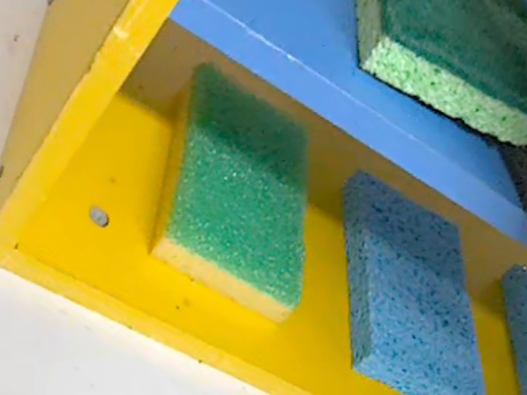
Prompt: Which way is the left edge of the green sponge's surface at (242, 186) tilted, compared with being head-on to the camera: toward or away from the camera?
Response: Toward the camera

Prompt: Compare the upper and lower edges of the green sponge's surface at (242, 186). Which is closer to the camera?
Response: The lower edge

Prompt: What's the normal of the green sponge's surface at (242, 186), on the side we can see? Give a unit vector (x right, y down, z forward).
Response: x=0.56, y=-0.58, z=-0.59

